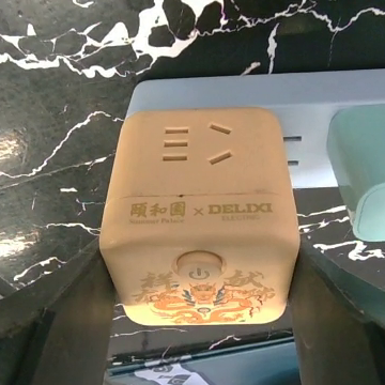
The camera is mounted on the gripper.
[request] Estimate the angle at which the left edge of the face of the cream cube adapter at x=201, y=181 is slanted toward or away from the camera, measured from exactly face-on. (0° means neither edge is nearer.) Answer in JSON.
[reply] {"direction": "away", "degrees": 4}
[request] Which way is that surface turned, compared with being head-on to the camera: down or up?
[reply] Up
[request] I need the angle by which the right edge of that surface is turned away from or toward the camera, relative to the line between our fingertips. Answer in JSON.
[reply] {"direction": "toward", "degrees": 2}
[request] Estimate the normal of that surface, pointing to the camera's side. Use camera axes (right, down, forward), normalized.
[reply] [-0.07, -0.62, -0.78]
